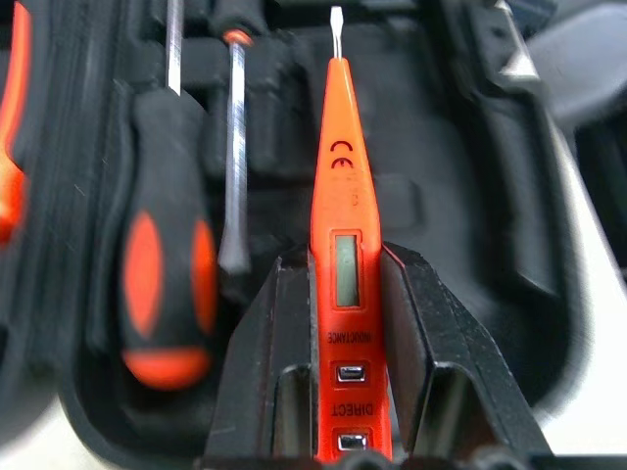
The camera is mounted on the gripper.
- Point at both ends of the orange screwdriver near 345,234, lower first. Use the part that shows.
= 354,461 and 336,7
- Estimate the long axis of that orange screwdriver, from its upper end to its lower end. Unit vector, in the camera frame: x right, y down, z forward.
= [0.01, 0.95, -0.30]
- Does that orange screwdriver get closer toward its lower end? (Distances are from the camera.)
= Yes.
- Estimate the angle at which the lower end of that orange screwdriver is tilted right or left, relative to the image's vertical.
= Right by 2°.
